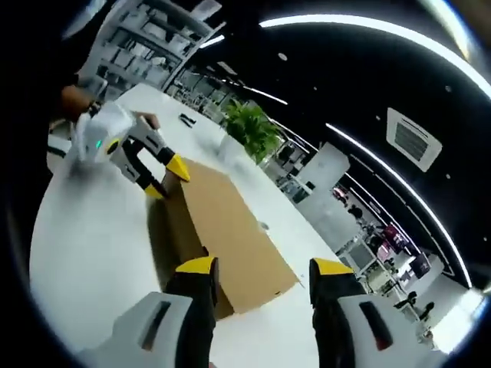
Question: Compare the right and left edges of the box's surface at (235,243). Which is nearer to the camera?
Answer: The left edge

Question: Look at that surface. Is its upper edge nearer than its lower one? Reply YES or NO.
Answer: NO

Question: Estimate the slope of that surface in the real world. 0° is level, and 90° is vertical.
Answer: 1°

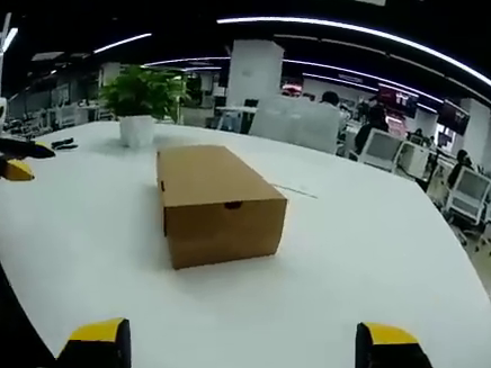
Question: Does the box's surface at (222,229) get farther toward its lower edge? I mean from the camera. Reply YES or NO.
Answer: YES

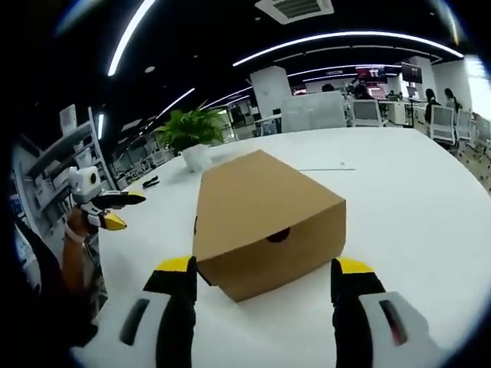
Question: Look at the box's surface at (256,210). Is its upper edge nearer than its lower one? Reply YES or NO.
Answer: NO

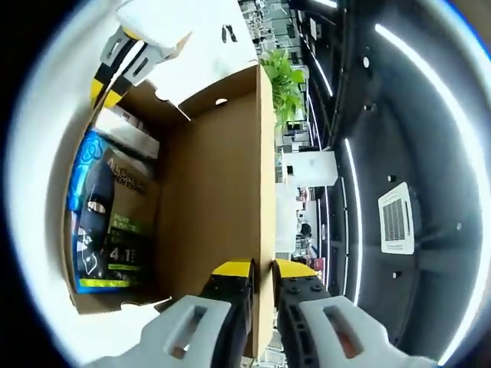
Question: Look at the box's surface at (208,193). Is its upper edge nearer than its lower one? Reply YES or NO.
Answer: NO

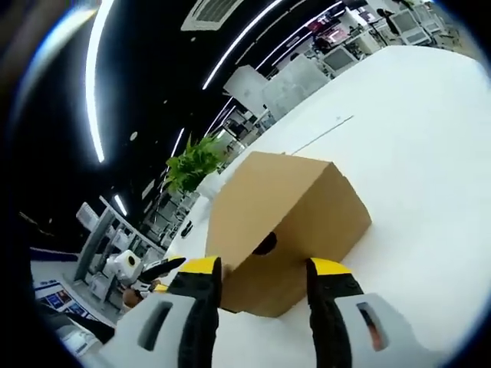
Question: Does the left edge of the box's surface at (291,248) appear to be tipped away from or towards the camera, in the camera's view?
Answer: Towards the camera

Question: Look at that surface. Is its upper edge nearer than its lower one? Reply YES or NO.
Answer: YES

